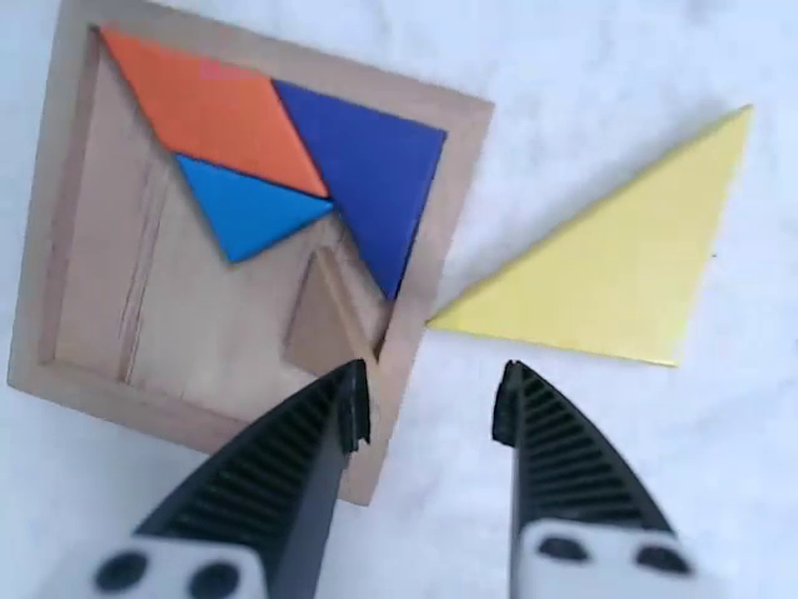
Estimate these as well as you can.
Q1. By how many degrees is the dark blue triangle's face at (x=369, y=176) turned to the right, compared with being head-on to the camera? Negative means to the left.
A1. -11

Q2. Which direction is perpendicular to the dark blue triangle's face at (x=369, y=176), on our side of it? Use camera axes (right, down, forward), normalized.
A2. x=-0.15, y=0.25, z=-0.96

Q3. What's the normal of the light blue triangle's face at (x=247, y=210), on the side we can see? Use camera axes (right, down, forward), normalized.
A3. x=-0.17, y=0.25, z=-0.95

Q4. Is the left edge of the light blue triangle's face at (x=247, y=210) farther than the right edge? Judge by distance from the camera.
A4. Yep.

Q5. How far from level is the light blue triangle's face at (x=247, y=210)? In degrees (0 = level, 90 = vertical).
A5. 1 degree.

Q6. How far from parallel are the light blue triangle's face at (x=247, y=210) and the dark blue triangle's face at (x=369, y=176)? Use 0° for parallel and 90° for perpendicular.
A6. 1 degree.

